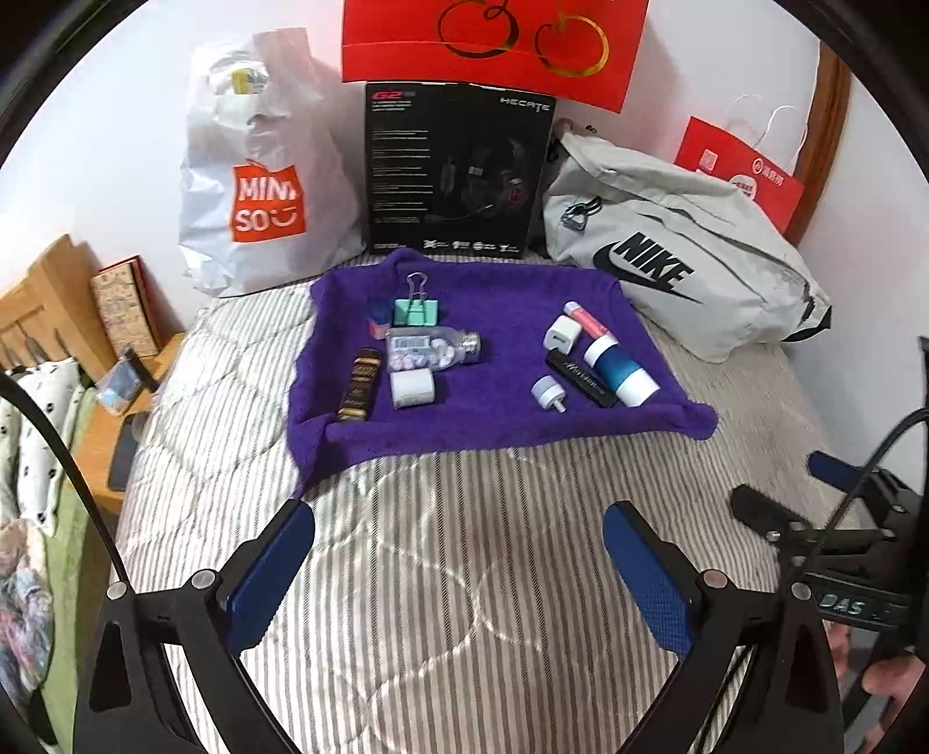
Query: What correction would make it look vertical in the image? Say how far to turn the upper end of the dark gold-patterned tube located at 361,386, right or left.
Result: Turn it left by 14°
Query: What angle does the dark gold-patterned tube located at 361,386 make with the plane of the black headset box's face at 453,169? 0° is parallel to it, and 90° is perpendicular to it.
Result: 83°
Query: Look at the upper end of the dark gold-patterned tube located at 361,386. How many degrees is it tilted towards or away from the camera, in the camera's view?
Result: Away by 36°
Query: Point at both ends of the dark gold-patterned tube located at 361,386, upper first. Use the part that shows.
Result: 371,348 and 352,424
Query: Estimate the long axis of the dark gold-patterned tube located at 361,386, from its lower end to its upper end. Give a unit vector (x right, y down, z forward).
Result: [0.03, -0.77, 0.63]
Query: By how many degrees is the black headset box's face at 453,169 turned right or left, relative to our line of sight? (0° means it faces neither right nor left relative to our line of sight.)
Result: Right by 4°
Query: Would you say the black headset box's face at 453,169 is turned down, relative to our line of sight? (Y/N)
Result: Y
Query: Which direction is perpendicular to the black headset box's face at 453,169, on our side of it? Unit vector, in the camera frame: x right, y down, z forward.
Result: [0.09, 0.77, -0.63]
